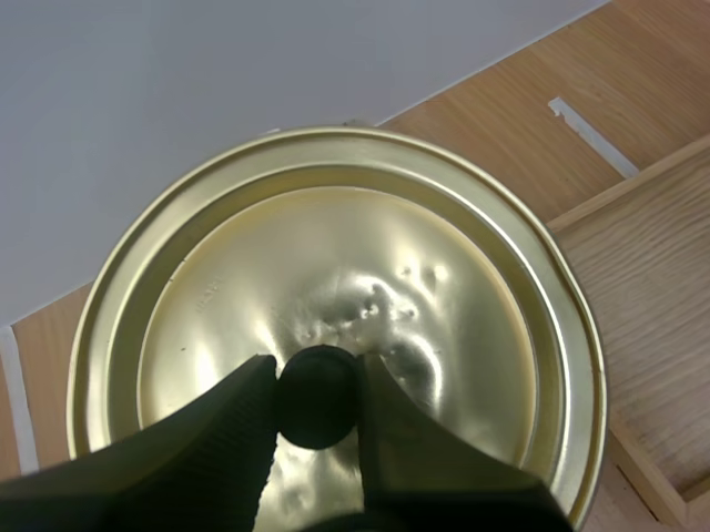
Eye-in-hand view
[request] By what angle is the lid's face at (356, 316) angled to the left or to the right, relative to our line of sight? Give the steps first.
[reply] Normal (right, down, forward): [-0.09, -0.12, -0.99]
Result: left by 5 degrees
